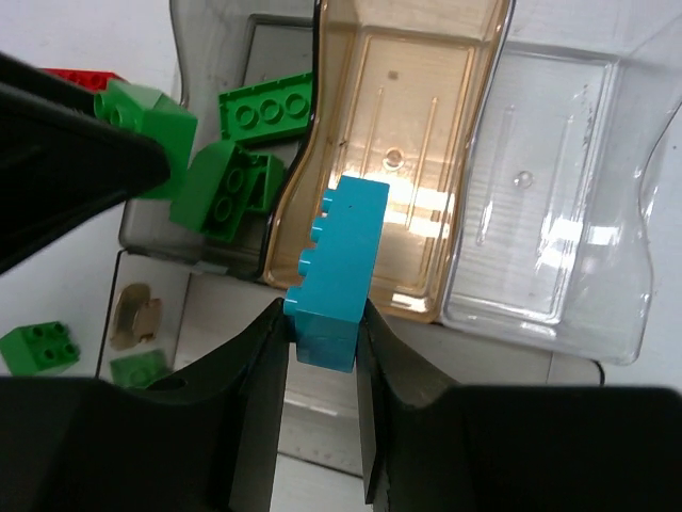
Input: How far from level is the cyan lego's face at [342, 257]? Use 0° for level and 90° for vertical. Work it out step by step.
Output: Normal (right, down, forward): x=0.06, y=-0.65, z=-0.76
Up: x=-0.18, y=-0.02, z=-0.98
Result: 42°.
